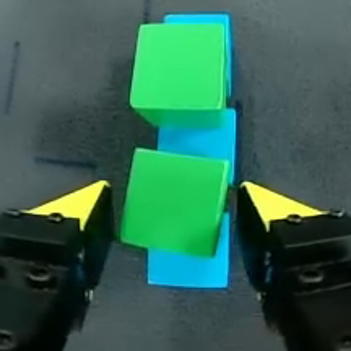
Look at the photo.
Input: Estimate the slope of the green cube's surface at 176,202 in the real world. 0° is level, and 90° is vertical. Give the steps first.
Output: Normal (right, down, forward): x=-0.17, y=-0.05, z=-0.98
Up: x=-0.17, y=-0.06, z=-0.98
Result: 1°
